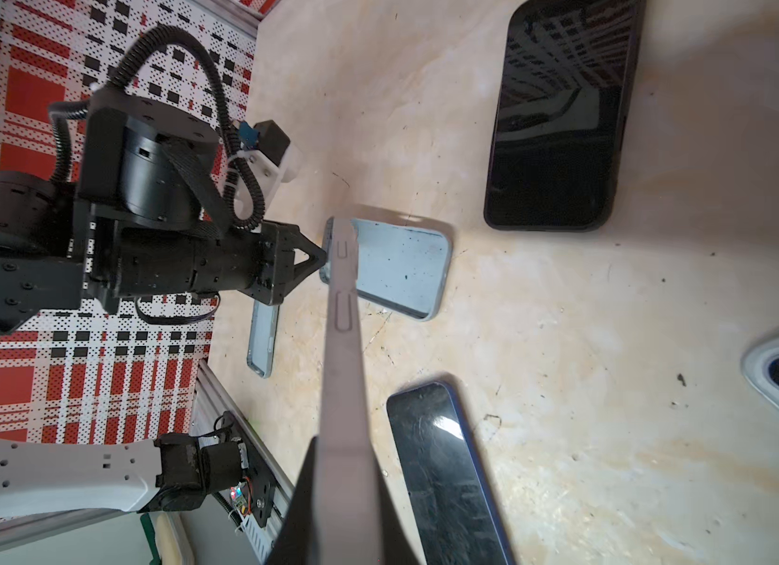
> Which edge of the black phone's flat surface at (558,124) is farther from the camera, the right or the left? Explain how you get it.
Normal (right, down, forward): x=-0.69, y=-0.03, z=-0.72
Result: Left.
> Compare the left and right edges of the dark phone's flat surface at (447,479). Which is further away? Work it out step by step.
Normal (right, down, forward): x=-0.66, y=-0.07, z=-0.74
Result: Left.
